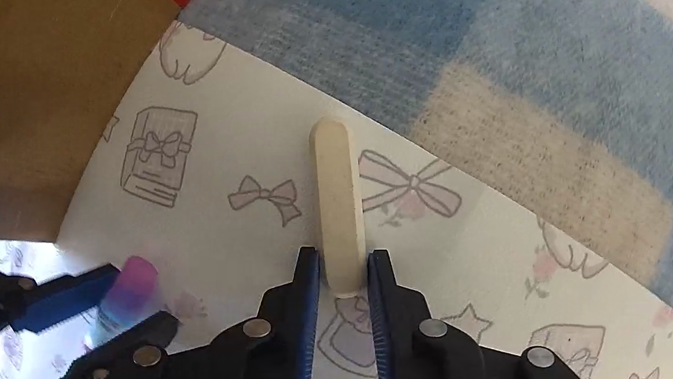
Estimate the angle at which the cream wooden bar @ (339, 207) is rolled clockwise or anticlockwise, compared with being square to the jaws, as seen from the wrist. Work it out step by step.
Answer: Ends: upper (330, 116); lower (347, 297)
Axis, lower to upper (right, down, forward): [-0.09, -0.99, 0.12]
Fingers: [0.00, -0.31, 0.95]
Result: Anticlockwise by 6°.
